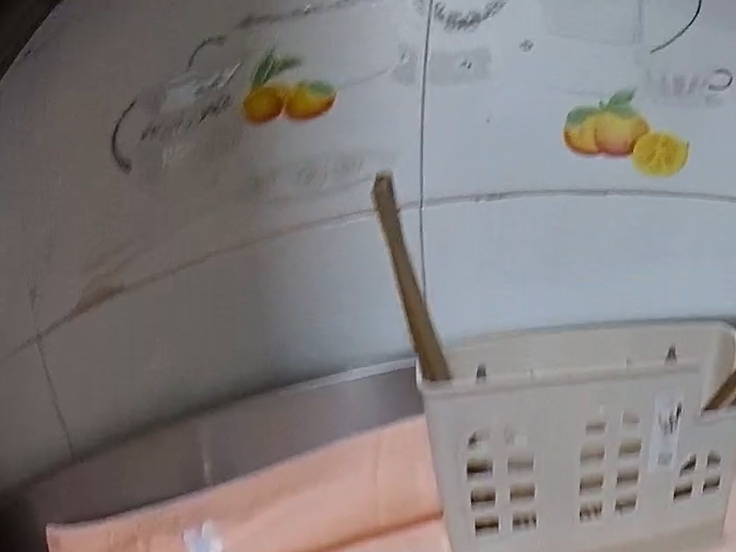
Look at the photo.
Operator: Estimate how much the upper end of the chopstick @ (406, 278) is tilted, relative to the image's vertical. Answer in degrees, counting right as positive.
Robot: -17
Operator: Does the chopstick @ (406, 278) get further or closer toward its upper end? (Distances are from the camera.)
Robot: closer
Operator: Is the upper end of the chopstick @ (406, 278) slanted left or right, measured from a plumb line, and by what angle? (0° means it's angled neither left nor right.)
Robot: left by 12°
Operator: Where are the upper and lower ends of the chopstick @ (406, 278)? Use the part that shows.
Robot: (377, 173) and (440, 383)
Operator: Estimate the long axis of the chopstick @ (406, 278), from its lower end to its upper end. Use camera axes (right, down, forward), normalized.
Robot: [-0.34, -0.89, -0.29]
